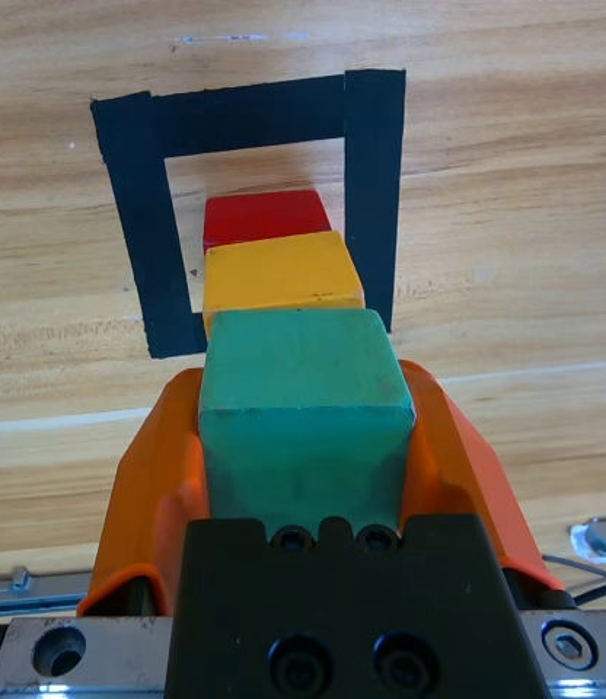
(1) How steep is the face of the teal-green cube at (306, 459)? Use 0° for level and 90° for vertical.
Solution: 4°
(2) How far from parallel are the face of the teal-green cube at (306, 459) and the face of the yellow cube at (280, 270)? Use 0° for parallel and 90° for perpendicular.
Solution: 84°
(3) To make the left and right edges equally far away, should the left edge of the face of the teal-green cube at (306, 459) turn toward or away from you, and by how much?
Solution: turn it away from me by 7°
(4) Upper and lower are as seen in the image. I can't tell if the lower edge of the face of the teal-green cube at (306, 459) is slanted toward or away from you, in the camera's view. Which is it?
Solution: away
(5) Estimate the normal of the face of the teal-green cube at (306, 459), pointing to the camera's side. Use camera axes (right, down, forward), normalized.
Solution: [0.09, 0.52, -0.85]
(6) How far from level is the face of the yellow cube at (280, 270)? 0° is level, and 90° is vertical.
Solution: 87°
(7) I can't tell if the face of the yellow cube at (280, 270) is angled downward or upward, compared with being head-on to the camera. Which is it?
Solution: up
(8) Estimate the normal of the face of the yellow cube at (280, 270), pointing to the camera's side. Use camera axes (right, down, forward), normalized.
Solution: [-0.09, -0.78, -0.61]
